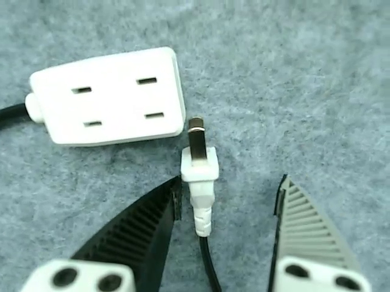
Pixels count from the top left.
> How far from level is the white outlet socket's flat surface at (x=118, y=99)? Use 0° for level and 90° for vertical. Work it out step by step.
Normal (right, down, forward): [0.05, 0.32, -0.95]
Up: [0.09, 0.27, -0.96]
Result: 4 degrees.
